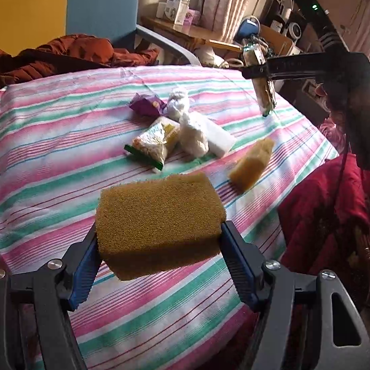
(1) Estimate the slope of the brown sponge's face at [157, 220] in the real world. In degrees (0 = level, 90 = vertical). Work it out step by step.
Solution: Normal (right, down, forward): (0.14, -0.65, -0.74)
Up: (0.31, -0.60, -0.74)
Result: 10°
